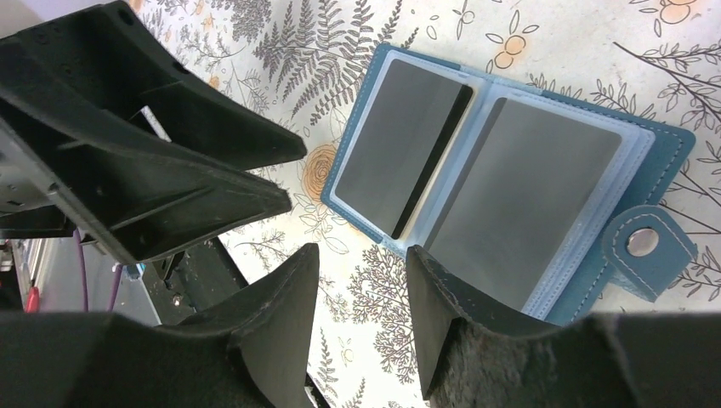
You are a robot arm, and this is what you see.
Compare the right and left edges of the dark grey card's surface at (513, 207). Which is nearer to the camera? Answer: right
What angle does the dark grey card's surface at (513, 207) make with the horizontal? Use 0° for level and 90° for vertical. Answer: 2°
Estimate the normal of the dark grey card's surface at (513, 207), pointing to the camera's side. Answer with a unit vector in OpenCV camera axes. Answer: x=-0.60, y=-0.07, z=-0.80
